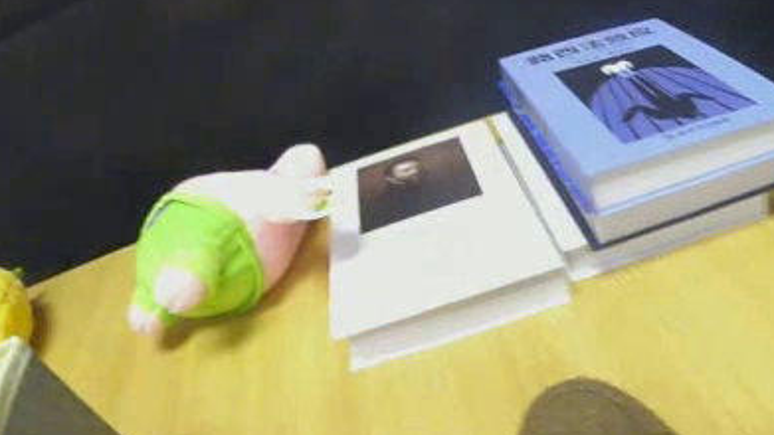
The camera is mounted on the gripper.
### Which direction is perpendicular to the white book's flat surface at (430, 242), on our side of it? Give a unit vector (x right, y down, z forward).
x=-0.36, y=-0.78, z=-0.52

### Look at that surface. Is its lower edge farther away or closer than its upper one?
closer

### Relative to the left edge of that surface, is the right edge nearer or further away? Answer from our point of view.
nearer

